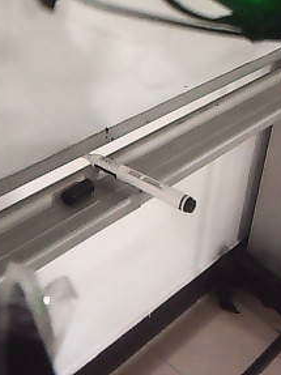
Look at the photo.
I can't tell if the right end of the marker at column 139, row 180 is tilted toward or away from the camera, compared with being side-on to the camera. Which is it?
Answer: toward the camera
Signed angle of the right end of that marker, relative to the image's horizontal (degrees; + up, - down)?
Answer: -26
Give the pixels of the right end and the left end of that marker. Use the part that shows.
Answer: column 196, row 208 and column 85, row 154
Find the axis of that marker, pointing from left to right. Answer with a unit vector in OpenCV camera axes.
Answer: x=0.79, y=0.38, z=-0.48
